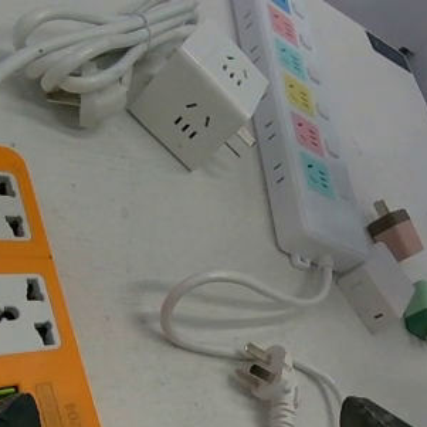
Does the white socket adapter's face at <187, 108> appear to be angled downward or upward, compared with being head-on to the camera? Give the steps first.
Normal (right, down, forward): [-0.26, 0.61, -0.75]
Result: down

